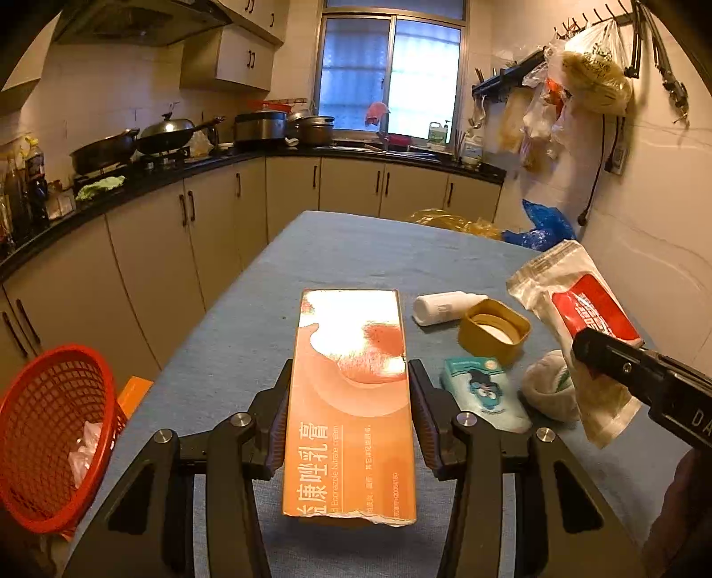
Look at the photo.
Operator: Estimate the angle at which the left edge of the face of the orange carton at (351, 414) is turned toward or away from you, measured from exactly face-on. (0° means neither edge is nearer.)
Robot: 3° toward.
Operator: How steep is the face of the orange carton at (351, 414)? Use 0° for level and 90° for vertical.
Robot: 15°.
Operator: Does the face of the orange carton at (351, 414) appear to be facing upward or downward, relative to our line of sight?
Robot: Up.
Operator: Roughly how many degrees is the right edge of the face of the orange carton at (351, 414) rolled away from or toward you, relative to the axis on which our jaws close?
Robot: 3° away.
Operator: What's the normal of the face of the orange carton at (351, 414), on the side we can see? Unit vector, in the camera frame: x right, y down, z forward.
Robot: (0.07, -0.69, -0.72)
